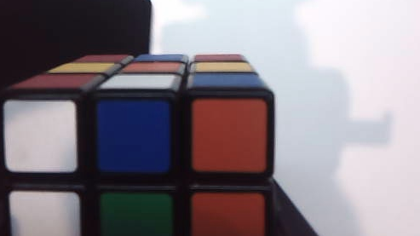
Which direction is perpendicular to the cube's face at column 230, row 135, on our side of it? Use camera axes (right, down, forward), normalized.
[0.01, 0.28, -0.96]
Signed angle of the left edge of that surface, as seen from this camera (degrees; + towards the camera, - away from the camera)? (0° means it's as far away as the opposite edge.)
4
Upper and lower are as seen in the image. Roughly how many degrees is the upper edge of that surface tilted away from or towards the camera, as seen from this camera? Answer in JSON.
{"direction": "towards", "degrees": 19}
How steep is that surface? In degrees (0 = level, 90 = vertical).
8 degrees
